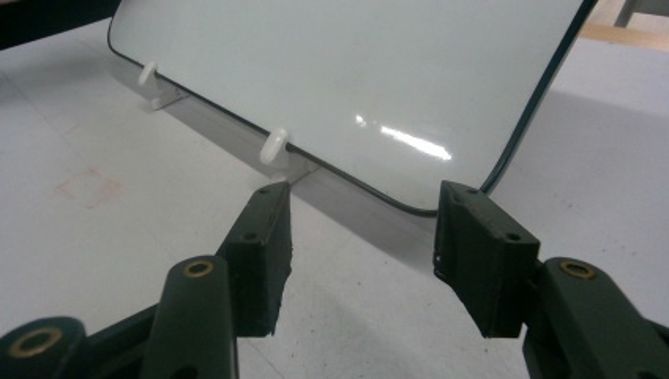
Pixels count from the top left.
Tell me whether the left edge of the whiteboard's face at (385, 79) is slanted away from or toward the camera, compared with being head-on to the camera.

Away from the camera.

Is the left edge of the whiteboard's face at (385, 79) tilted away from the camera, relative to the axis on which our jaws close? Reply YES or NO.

YES

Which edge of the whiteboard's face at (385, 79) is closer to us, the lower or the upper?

The lower edge.

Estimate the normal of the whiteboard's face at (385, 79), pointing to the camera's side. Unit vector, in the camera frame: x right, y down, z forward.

x=-0.50, y=-0.14, z=-0.85

